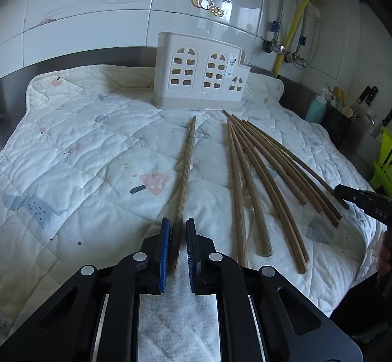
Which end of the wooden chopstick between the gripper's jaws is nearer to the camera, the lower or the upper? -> Lower
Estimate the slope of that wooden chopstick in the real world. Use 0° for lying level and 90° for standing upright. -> 0 deg
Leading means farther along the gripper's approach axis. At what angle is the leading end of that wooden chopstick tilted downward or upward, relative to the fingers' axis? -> Up by 28 deg
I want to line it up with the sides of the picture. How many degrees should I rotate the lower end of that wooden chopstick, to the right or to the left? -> Turn it right by 9 deg
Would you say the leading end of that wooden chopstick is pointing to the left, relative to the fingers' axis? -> No
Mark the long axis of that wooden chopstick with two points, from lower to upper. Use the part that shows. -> x=169, y=274 and x=193, y=116
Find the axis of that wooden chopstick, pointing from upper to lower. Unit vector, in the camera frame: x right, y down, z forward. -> (-0.06, 0.69, -0.72)
